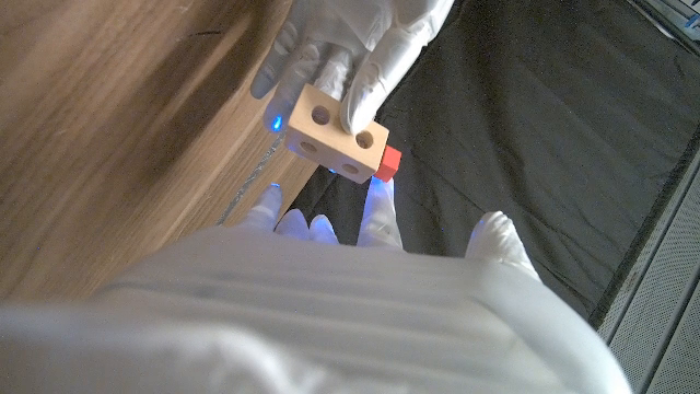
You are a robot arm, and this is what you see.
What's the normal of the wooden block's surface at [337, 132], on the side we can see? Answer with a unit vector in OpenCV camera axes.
[0.20, -0.15, -0.97]
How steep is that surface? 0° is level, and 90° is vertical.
80°.
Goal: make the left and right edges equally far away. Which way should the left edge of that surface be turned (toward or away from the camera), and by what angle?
Turn it 9° away from the camera.
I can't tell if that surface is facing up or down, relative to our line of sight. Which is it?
Up.
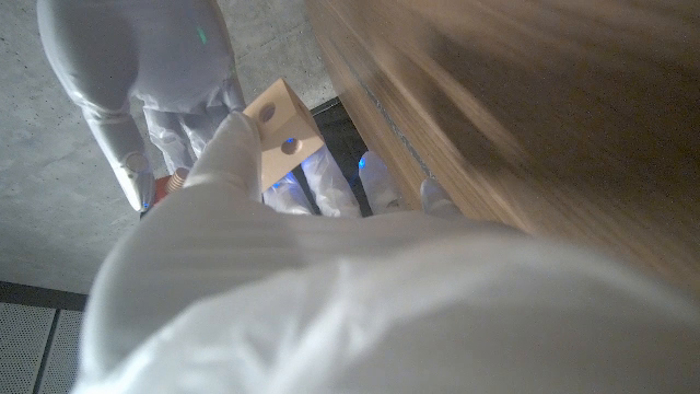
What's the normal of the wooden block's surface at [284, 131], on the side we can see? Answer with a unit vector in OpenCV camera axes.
[0.31, 0.63, -0.71]
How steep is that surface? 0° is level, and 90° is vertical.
90°.
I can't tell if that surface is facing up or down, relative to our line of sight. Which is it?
Down.
